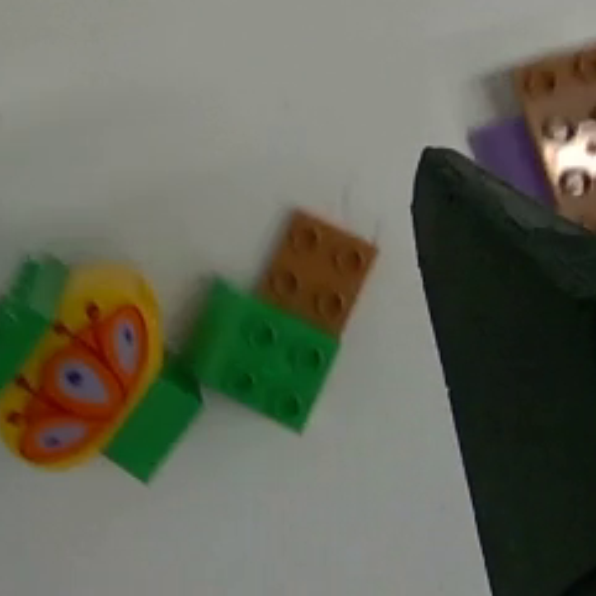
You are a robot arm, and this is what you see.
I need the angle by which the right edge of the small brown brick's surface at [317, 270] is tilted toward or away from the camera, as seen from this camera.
toward the camera by 2 degrees
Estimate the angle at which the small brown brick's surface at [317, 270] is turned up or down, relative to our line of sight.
down by 2 degrees
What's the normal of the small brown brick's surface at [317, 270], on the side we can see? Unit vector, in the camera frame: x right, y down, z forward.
x=-0.06, y=0.07, z=-1.00
